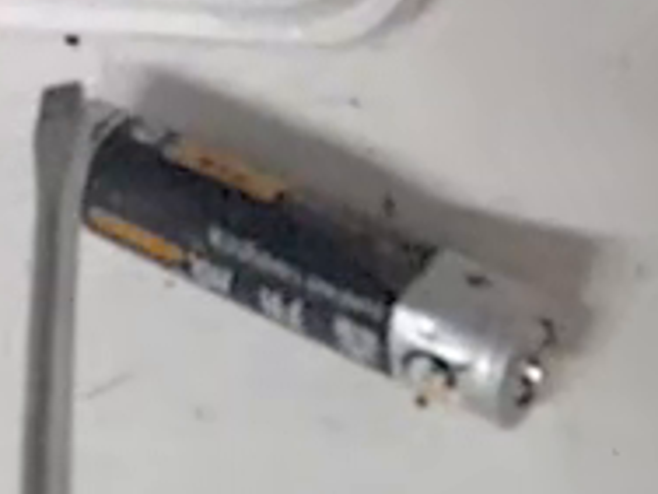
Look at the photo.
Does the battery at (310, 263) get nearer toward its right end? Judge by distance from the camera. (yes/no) yes
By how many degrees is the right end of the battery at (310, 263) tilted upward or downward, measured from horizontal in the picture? 27 degrees down
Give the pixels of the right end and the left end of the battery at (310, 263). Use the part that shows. (544, 380) and (82, 149)
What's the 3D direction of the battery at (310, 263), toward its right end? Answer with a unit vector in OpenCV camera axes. [0.84, 0.38, -0.39]
